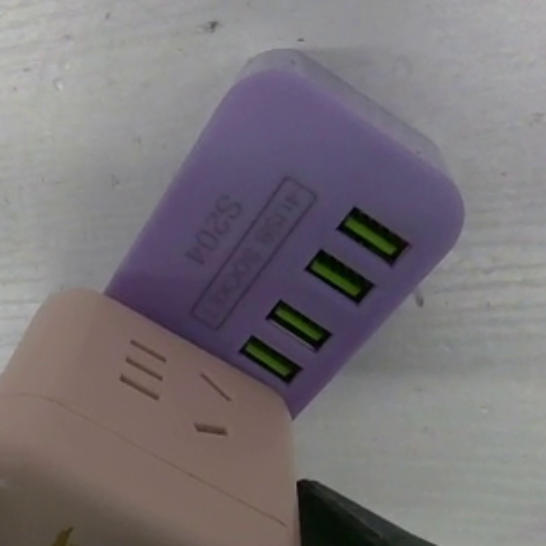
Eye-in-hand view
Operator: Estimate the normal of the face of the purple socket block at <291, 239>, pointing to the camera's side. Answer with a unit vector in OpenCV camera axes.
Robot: [-0.03, 0.31, -0.95]
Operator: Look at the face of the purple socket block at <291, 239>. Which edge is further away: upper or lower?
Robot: Lower.
